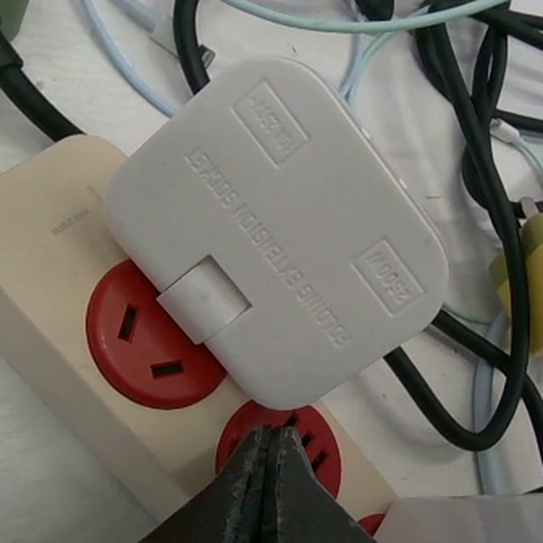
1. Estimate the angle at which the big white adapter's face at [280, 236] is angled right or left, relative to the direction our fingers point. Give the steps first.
Normal (right, down, forward): (-0.18, 0.22, -0.96)
Fingers: (0.03, -0.67, 0.74)
Result: Left by 9°
